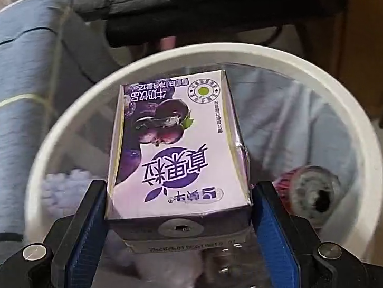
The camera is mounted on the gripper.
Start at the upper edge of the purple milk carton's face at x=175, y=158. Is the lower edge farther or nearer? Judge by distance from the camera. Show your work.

Normal (right, down, forward): x=-0.09, y=-0.60, z=-0.79
Result: Nearer

